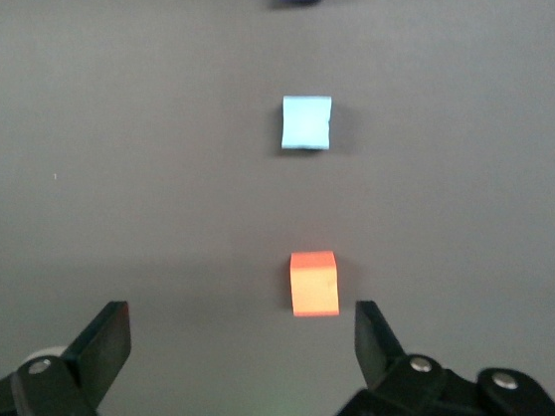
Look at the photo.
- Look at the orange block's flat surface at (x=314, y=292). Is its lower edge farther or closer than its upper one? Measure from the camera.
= Farther.
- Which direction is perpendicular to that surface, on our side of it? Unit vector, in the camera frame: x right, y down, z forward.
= x=-0.05, y=0.21, z=-0.98
